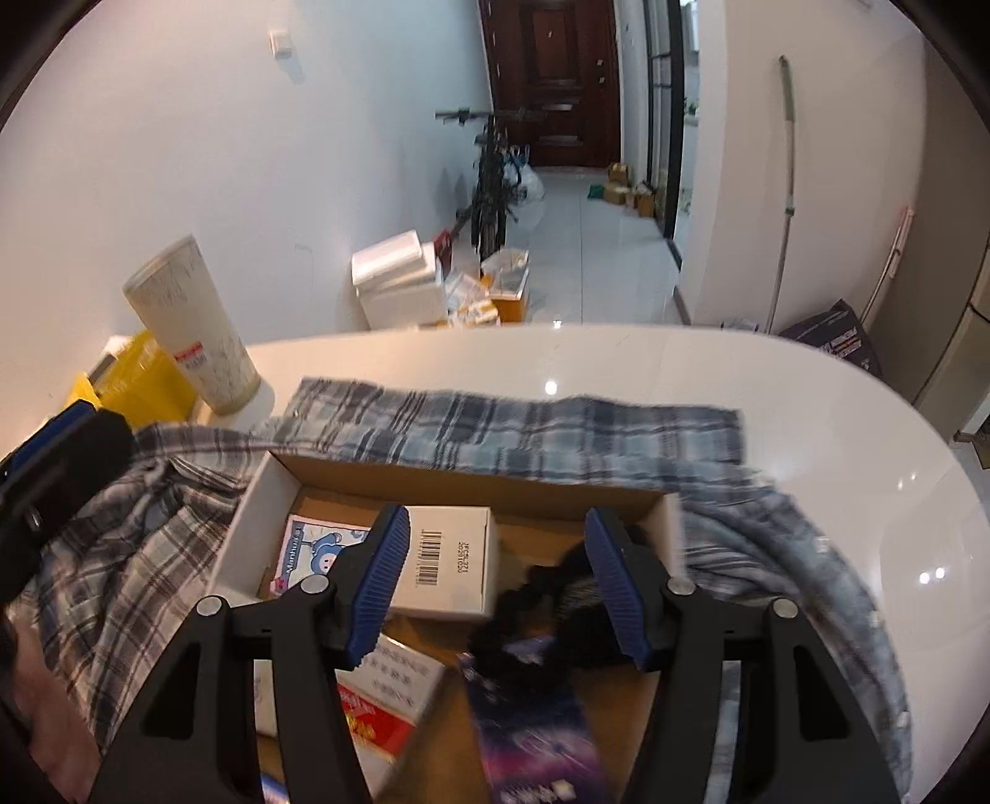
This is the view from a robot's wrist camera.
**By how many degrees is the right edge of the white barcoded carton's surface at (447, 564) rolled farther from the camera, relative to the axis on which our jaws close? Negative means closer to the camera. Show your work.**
Normal (right, down, forward): (-0.09, -0.60, -0.79)
Line between the fingertips: (1.00, 0.00, 0.01)
Result: -5

